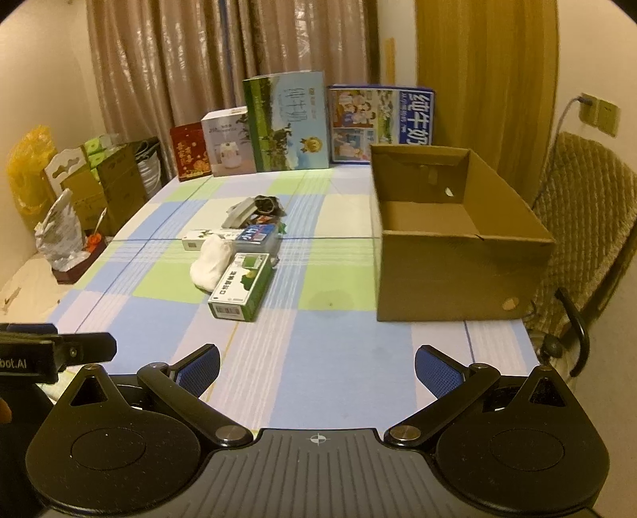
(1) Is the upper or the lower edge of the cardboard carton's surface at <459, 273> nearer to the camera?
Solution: Upper.
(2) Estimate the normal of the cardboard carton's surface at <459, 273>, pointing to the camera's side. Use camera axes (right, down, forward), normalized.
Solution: [-0.11, 0.59, -0.80]
